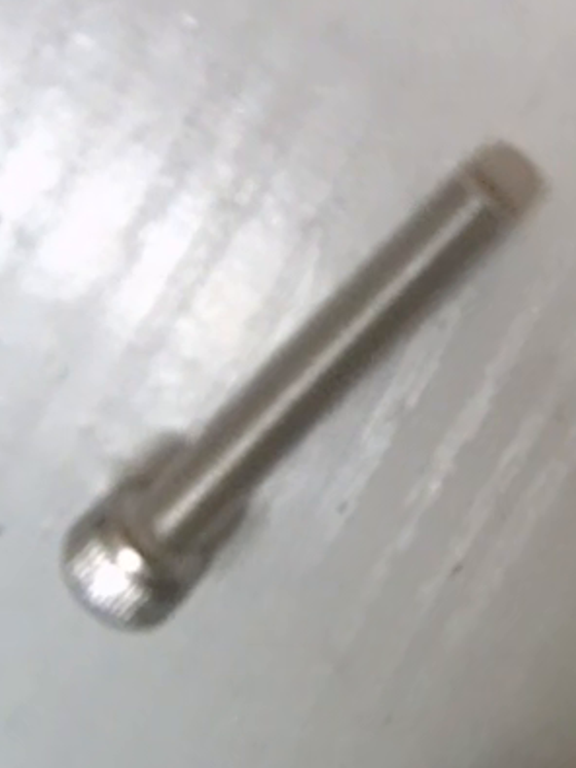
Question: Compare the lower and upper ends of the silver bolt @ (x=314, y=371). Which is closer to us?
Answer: upper

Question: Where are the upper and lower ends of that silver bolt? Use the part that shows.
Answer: (x=524, y=158) and (x=84, y=605)

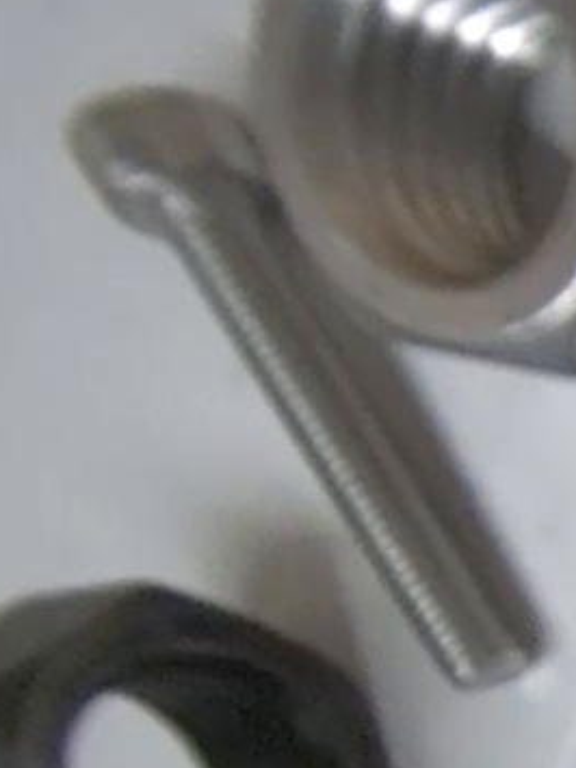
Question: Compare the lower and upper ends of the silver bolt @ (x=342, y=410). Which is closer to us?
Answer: lower

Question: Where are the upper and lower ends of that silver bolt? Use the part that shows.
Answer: (x=131, y=87) and (x=515, y=677)

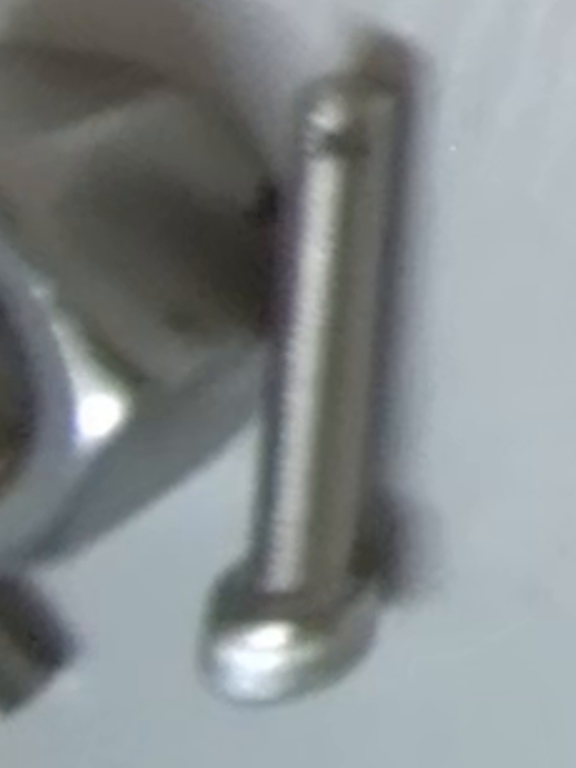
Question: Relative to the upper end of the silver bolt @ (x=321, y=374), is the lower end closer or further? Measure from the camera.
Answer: further

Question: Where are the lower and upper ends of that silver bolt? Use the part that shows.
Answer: (x=288, y=700) and (x=350, y=73)

